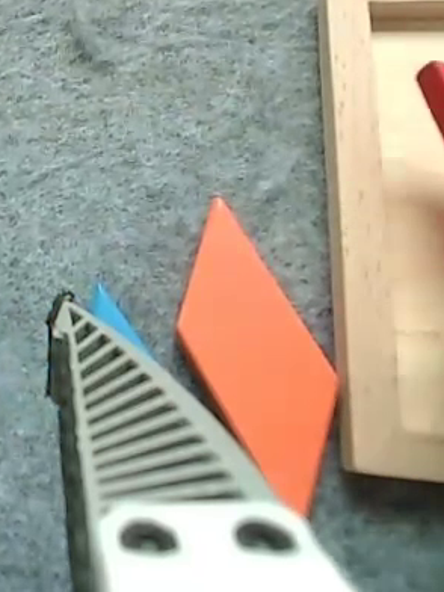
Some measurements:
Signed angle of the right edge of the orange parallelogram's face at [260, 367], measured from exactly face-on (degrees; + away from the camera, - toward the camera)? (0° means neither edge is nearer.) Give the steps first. Normal (right, down, forward): [0.15, -0.22, -0.96]
Result: 11
